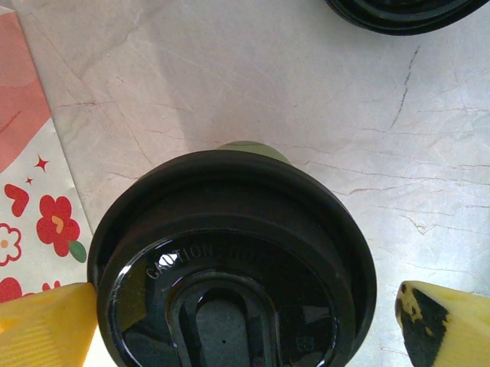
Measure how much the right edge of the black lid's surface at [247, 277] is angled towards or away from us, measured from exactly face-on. 1° towards.
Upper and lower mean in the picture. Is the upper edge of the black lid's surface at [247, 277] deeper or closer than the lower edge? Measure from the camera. Closer.
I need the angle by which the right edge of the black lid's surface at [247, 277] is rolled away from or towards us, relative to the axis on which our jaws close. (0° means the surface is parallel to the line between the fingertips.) 2° towards.
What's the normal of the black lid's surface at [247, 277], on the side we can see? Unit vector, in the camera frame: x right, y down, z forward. (-0.03, 0.27, -0.96)
